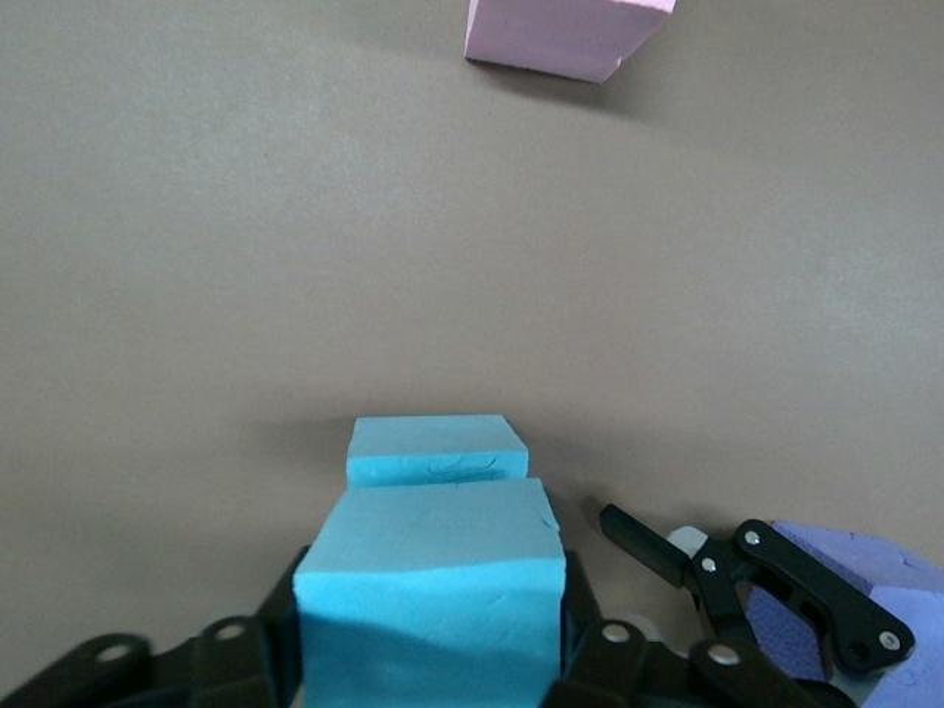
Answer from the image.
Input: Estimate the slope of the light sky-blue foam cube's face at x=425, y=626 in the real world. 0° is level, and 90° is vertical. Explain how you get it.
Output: Normal (right, down, forward): [0.08, 0.08, -0.99]
Up: [0.12, 0.12, -0.99]
Result: 3°
